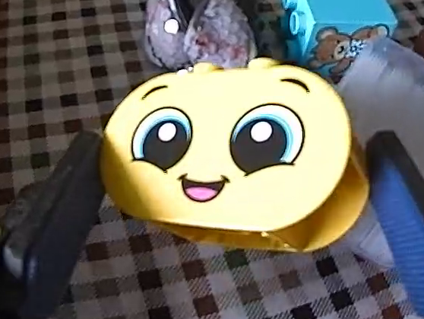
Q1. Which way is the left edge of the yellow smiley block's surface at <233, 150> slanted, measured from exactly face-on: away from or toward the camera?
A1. away from the camera

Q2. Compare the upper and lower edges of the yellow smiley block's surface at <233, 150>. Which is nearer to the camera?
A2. the lower edge

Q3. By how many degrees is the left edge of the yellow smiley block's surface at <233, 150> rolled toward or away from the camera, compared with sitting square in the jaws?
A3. 19 deg away from the camera

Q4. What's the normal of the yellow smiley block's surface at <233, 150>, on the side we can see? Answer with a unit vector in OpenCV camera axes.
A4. [-0.35, -0.39, -0.85]

